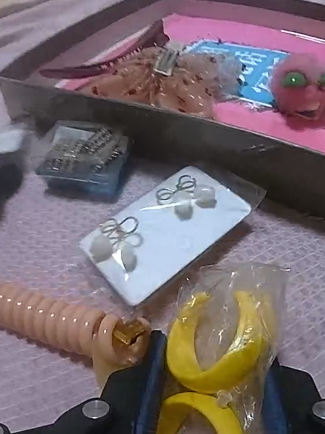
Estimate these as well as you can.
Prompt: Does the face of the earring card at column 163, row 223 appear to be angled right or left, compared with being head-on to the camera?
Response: Left.

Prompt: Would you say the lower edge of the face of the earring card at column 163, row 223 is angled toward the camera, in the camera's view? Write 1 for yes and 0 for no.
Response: 1

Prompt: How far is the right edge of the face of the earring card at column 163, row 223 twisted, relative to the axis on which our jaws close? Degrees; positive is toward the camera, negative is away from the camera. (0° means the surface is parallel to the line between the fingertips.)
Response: 5

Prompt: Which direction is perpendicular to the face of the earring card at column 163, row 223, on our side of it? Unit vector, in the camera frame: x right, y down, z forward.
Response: [-0.18, -0.67, -0.72]

